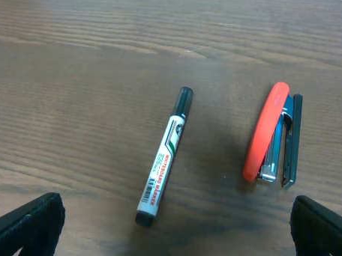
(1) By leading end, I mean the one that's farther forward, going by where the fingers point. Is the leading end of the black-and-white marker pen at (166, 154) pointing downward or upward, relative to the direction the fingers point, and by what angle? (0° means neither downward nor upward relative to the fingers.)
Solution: 31 degrees up
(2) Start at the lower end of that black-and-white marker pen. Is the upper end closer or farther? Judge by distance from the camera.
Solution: farther
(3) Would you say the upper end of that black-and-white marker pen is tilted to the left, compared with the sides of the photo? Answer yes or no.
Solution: no
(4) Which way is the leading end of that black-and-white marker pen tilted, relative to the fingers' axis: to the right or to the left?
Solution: right
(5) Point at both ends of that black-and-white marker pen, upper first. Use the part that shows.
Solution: (188, 87) and (142, 225)
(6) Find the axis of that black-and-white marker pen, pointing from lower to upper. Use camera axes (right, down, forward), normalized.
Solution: [0.28, -0.82, 0.50]
